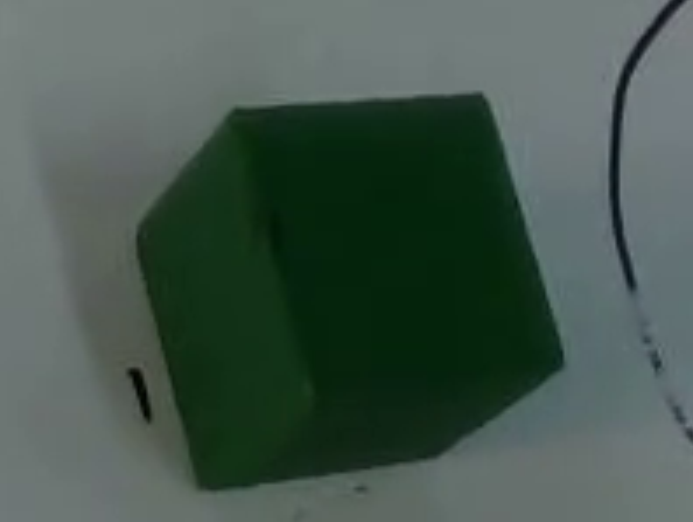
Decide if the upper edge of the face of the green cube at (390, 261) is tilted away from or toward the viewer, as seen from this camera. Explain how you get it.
Normal (right, down, forward): (0.41, -0.37, -0.83)
Result: Away
